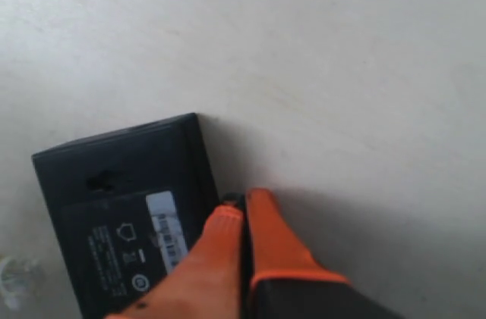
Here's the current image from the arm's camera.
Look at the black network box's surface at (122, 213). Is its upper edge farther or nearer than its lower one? nearer
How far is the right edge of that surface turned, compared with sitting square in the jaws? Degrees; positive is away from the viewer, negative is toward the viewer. -12
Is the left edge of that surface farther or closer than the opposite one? farther
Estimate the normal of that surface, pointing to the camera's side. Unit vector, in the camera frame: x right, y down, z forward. [-0.19, 0.24, -0.95]
